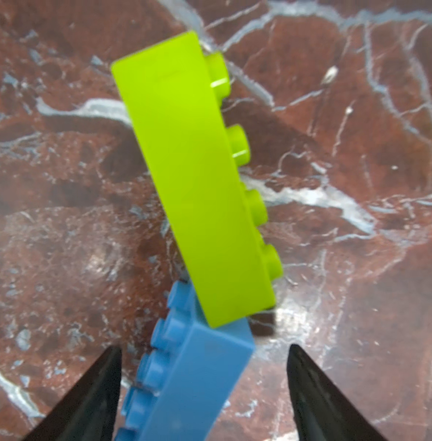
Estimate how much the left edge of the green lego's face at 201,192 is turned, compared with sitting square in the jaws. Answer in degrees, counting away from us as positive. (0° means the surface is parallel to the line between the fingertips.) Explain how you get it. Normal (right, down, forward): [0.09, 0.25, -0.96]
Line between the fingertips: [1.00, 0.00, 0.06]
Result: -2
